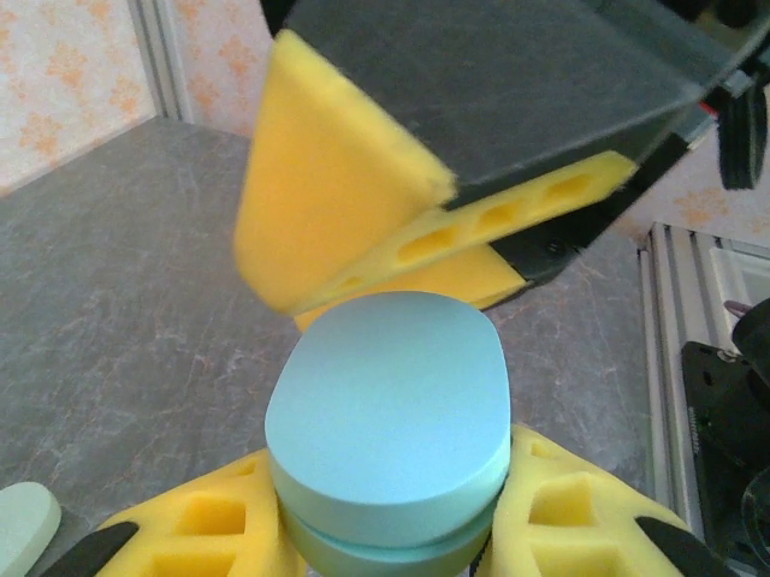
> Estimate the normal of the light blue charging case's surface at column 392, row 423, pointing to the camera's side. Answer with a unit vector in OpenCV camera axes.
[-0.03, -0.83, -0.56]
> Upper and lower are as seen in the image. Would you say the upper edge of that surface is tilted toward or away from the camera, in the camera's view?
Away from the camera
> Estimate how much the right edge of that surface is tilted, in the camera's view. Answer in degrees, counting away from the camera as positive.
-1
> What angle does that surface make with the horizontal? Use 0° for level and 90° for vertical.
11 degrees
